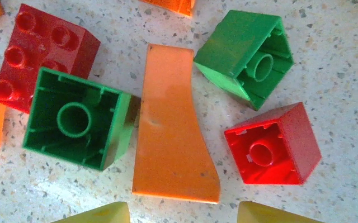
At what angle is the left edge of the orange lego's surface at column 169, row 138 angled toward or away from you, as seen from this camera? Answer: 0°.
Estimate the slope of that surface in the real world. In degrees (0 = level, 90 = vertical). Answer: 3°.
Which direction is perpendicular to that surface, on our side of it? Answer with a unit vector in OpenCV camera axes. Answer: [0.04, -0.02, -1.00]
